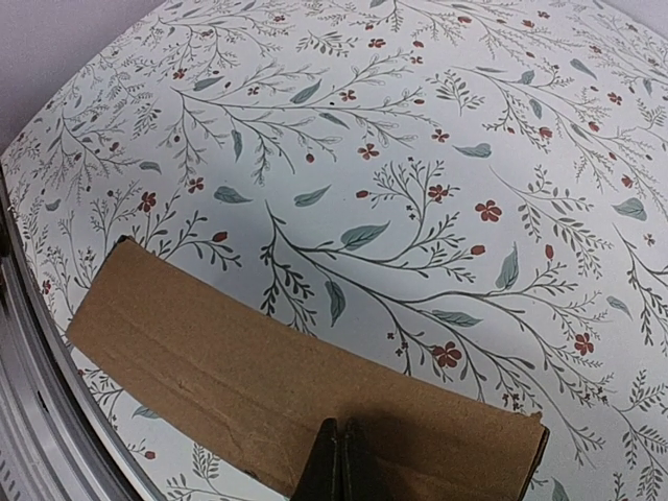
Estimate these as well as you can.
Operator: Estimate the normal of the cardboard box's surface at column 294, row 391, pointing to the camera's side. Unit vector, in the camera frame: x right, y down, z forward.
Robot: x=-0.10, y=-0.43, z=-0.89
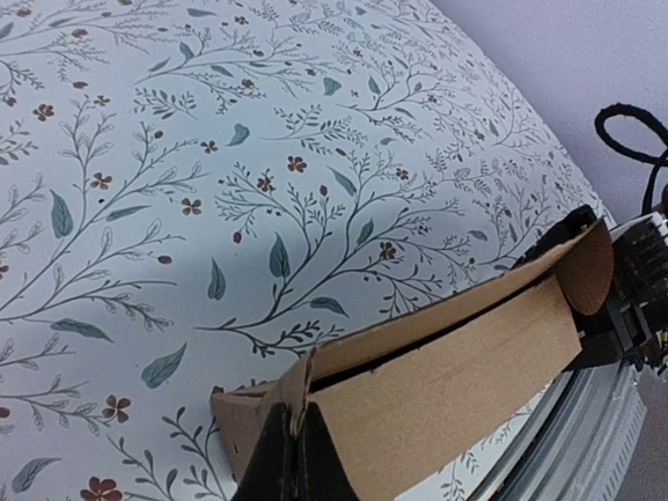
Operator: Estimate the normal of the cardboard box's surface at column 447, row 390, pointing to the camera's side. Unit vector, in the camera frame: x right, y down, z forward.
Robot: x=0.44, y=-0.27, z=-0.86
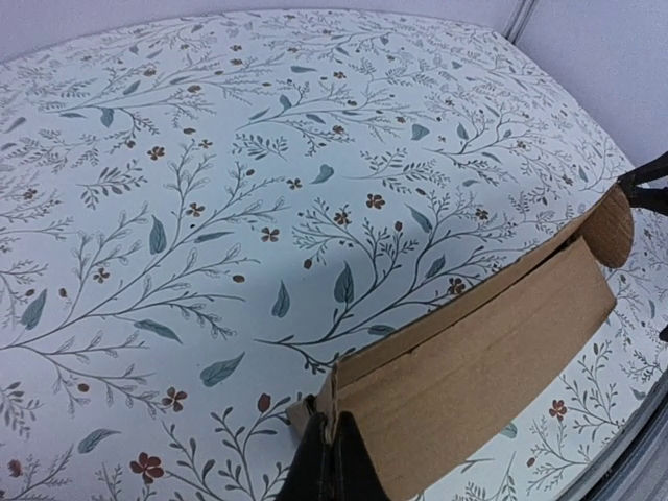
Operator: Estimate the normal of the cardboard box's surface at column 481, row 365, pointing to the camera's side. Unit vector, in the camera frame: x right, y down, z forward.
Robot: x=0.22, y=-0.37, z=-0.90
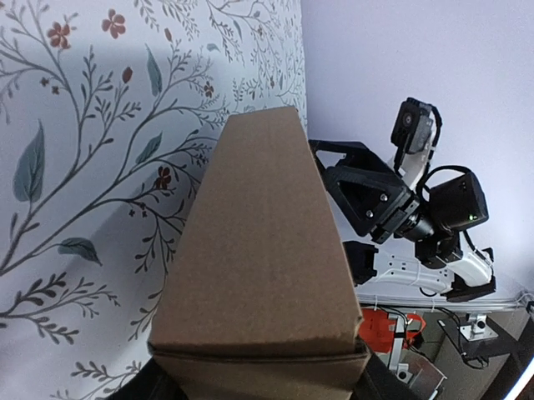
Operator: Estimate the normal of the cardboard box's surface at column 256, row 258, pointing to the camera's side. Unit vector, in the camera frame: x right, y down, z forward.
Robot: x=-0.10, y=-0.82, z=-0.57
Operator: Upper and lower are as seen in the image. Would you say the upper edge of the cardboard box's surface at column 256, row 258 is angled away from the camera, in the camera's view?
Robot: yes
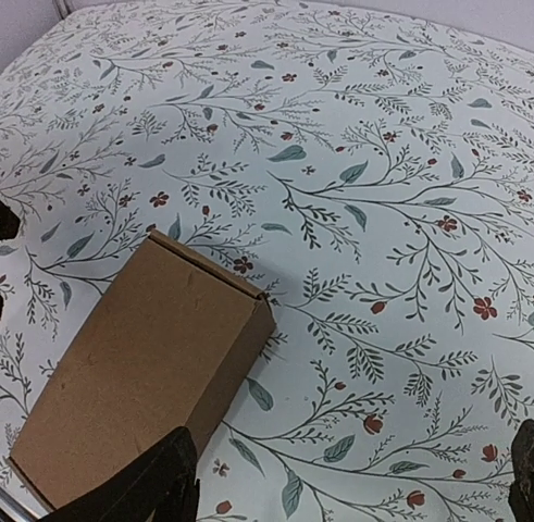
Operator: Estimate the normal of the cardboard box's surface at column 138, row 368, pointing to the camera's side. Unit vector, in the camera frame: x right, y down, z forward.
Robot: x=-0.15, y=-0.48, z=-0.86
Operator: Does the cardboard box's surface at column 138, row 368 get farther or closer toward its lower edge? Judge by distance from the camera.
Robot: closer
